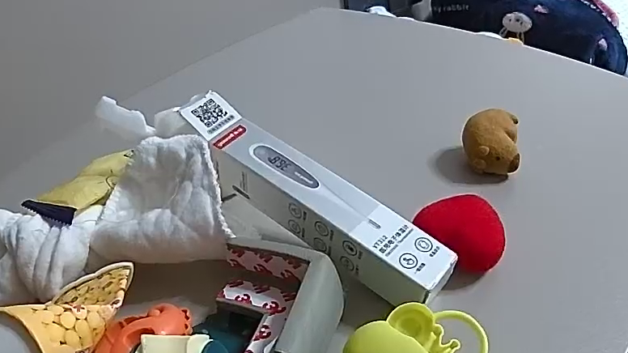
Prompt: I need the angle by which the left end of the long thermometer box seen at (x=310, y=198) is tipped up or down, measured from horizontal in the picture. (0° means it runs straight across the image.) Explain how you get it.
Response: Ends: left (x=180, y=108); right (x=438, y=293)
Result: up by 36°

